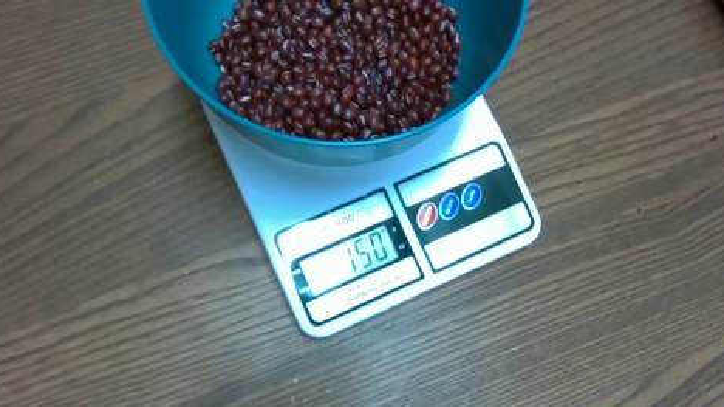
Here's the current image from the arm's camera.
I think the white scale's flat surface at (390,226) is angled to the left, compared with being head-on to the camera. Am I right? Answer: No.
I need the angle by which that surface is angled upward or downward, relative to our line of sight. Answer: Up by 10°.
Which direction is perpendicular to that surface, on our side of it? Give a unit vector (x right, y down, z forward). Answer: [0.11, -0.22, -0.97]
